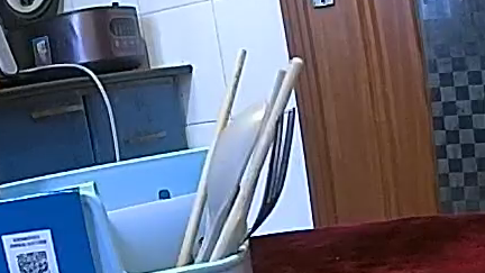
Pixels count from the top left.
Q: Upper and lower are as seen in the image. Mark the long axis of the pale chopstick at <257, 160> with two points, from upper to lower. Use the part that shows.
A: <294, 56> and <220, 264>
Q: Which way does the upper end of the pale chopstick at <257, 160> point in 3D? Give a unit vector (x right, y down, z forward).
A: x=0.33, y=-0.94, z=-0.02
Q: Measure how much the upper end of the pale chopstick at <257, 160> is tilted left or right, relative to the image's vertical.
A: 20° right
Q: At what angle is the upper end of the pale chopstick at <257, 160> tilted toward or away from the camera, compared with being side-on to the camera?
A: 2° toward
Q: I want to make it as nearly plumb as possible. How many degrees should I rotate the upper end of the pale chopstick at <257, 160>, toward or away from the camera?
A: turn it 4° toward the camera
